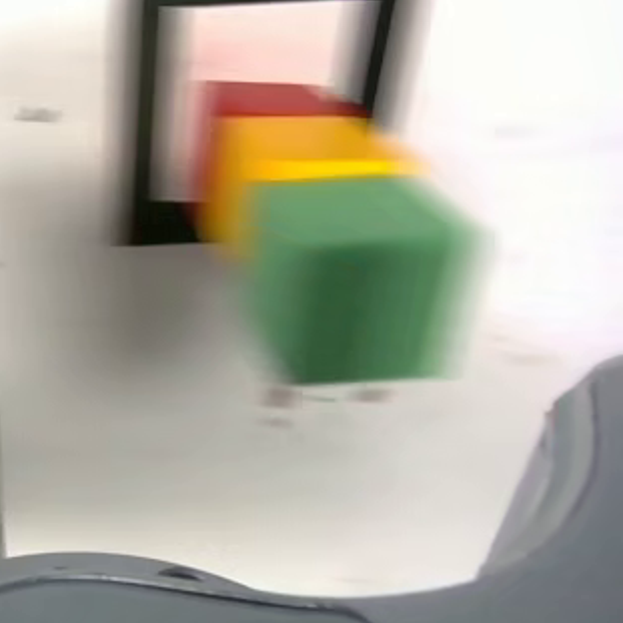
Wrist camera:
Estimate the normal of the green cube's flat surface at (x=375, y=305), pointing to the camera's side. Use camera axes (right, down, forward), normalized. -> (0.33, 0.48, -0.81)
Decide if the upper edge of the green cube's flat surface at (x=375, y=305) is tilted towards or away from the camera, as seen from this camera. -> Towards.
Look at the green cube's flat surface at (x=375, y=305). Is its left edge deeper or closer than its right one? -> Closer.
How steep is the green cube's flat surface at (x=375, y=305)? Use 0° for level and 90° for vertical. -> 2°.
